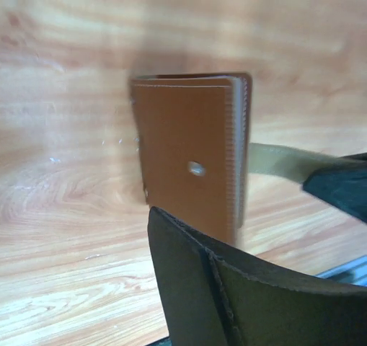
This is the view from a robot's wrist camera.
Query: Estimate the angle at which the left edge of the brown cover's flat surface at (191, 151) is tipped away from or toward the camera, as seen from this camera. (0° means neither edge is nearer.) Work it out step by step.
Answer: Normal (right, down, forward): x=-0.67, y=0.34, z=-0.66
Result: away by 43°
